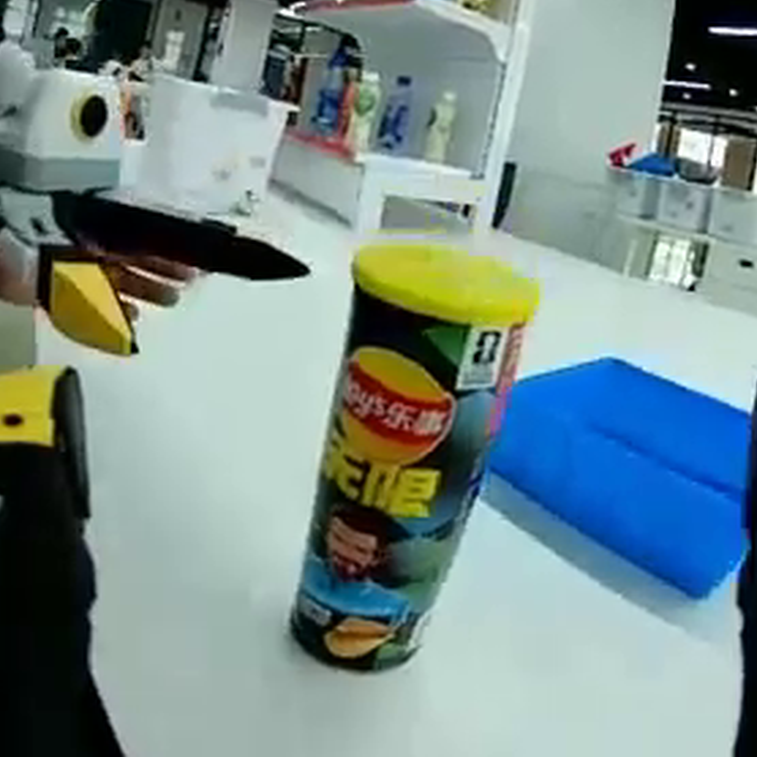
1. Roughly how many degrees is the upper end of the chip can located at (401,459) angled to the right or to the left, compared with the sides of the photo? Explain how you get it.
Ends: upper (459,244); lower (334,664)
Result: 17° right.
